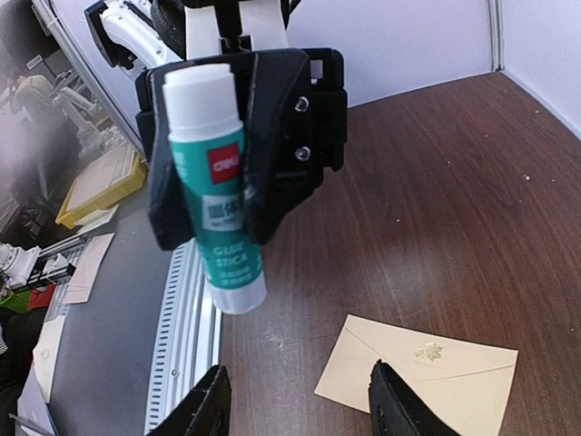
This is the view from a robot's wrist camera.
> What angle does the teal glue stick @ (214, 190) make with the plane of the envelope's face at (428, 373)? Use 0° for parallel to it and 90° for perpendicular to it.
64°
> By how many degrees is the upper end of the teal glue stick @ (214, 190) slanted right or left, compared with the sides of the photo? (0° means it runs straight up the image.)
left by 10°
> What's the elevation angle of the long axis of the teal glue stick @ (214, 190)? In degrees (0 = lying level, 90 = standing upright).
65°
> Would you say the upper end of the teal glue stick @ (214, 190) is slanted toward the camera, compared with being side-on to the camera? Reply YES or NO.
YES
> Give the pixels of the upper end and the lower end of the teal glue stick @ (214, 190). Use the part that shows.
(197, 65) and (239, 314)
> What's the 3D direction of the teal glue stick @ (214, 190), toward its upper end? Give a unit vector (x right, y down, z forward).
[-0.05, -0.88, -0.48]
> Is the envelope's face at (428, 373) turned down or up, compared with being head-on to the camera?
up
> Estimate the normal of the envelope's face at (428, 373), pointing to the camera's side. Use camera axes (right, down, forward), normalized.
[-0.34, -0.62, -0.71]
